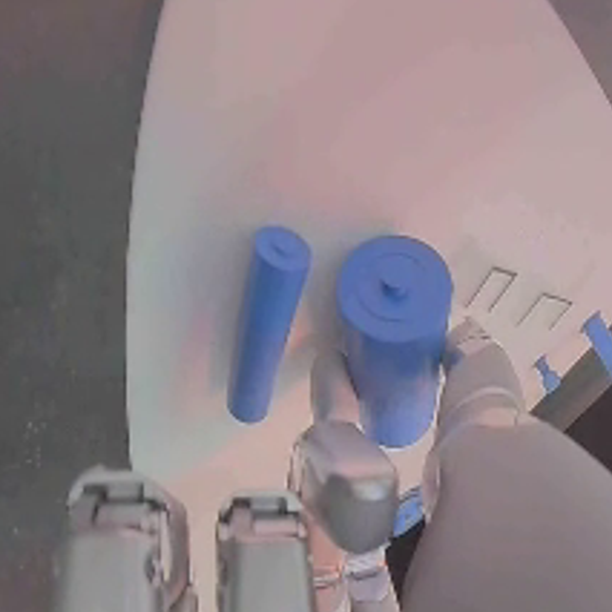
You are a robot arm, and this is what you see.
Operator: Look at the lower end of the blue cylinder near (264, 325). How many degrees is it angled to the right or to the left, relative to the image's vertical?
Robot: 14° to the left
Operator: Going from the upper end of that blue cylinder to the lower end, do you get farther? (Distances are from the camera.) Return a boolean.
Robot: true
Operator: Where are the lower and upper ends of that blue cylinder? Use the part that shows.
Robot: (243, 422) and (290, 230)
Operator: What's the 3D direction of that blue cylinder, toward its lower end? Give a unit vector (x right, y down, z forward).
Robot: x=-0.30, y=0.74, z=0.60
